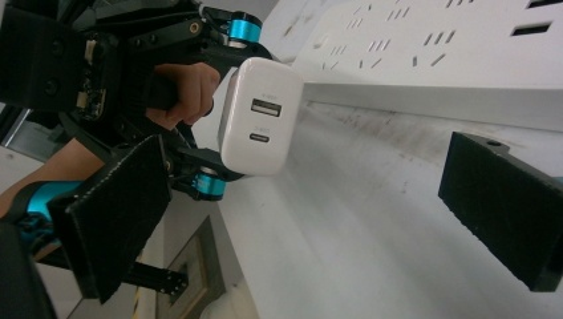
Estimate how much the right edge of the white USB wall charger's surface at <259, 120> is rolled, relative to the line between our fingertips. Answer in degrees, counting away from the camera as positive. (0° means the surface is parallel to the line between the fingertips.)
12
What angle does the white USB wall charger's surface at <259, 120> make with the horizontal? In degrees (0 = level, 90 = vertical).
73 degrees
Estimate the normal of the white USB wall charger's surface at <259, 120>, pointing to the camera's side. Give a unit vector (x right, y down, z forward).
(0.21, 0.14, -0.97)
